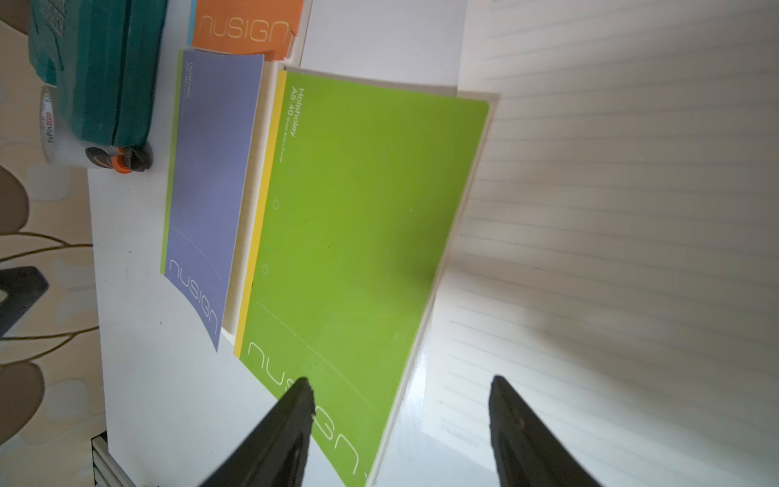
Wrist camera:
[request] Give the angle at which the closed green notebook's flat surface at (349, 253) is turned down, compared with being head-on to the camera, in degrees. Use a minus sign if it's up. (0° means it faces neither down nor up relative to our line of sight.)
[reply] 6
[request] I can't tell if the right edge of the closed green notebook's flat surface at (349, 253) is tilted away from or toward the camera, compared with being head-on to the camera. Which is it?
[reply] toward
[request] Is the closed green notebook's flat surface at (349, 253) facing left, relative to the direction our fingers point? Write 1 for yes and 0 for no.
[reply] 1
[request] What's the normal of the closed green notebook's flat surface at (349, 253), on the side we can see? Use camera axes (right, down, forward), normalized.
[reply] (-0.49, 0.06, -0.87)
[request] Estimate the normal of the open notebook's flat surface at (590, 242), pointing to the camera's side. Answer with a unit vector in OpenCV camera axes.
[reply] (-0.49, 0.06, -0.87)
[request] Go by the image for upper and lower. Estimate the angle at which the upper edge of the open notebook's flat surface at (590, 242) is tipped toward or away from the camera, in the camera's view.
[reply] toward by 3°
